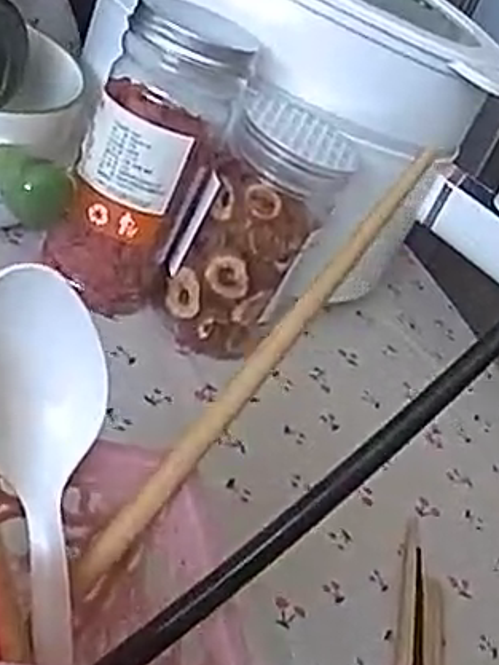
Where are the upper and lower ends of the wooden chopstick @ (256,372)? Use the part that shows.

(430,148) and (70,589)

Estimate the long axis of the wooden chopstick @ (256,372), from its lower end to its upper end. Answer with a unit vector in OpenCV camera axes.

[0.63, -0.75, 0.20]

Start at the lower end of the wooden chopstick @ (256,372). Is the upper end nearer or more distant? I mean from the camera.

More distant

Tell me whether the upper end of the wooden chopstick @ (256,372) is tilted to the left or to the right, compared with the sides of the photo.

Right

